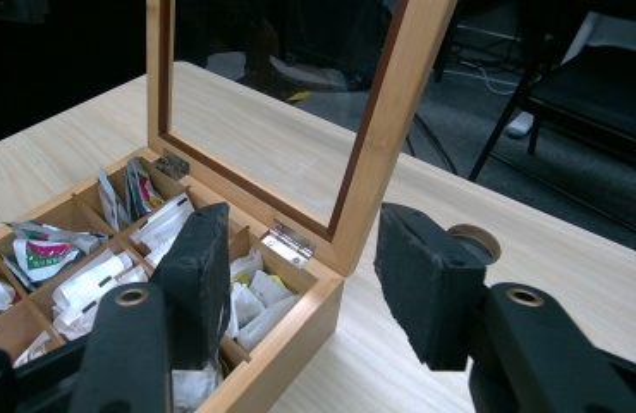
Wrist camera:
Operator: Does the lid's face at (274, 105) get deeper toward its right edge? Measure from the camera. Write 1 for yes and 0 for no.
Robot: 0
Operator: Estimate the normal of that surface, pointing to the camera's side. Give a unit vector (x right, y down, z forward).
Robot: (-0.55, 0.27, -0.79)
